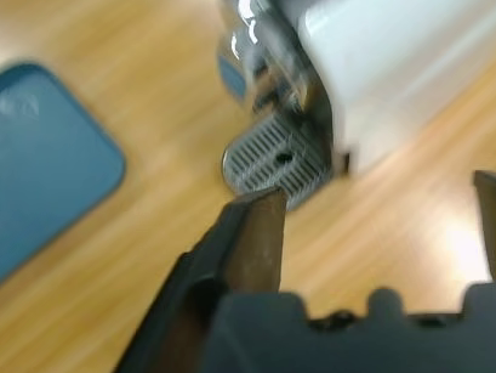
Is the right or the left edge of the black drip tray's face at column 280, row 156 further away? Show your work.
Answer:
Normal (right, down, forward): (-0.23, -0.23, -0.95)
Result: the left edge
